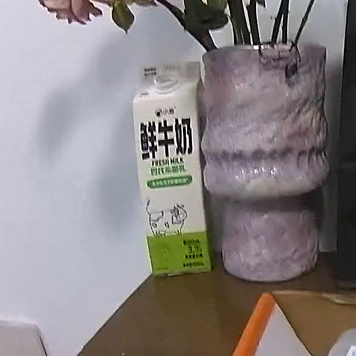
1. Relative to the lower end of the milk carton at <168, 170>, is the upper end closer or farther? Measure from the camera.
Closer.
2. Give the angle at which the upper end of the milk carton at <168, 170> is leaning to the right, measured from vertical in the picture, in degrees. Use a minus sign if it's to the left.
-5
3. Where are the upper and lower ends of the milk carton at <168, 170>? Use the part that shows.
<163, 65> and <181, 275>
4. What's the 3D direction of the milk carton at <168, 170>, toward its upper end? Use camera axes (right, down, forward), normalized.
x=-0.12, y=-0.98, z=-0.16
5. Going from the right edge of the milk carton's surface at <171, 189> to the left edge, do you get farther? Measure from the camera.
Yes.
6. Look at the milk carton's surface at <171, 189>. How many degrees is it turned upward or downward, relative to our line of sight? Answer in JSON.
{"direction": "down", "degrees": 13}
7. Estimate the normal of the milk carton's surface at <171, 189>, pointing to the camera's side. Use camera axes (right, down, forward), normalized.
x=-0.19, y=0.20, z=-0.96
